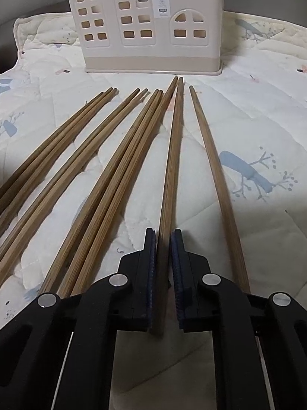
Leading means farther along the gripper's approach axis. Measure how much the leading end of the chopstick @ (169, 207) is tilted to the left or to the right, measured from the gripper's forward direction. right by 7°
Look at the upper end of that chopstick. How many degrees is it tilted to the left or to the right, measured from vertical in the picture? right by 6°
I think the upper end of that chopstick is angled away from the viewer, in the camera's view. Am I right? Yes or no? yes
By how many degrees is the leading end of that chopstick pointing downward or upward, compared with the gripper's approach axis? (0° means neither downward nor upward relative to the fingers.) up by 37°
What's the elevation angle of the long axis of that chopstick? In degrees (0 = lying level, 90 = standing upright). 0°
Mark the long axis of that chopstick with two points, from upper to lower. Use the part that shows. (180, 77) and (155, 336)
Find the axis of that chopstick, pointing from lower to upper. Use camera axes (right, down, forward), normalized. x=0.12, y=-0.84, z=0.52
